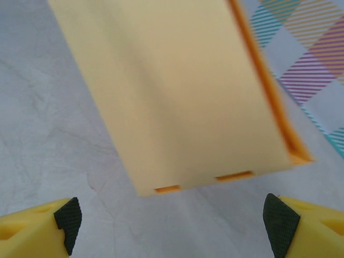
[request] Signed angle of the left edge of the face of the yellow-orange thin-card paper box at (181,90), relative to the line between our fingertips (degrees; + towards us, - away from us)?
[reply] -27
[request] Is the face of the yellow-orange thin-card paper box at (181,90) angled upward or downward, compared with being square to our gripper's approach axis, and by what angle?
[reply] Up by 8 deg.
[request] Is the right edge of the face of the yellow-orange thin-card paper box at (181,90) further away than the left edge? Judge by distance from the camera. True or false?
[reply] False.
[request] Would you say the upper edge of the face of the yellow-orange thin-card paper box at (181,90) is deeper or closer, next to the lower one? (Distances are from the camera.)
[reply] Closer.
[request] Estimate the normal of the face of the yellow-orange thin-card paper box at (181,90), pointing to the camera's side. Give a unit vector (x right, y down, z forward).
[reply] (-0.45, 0.28, -0.85)
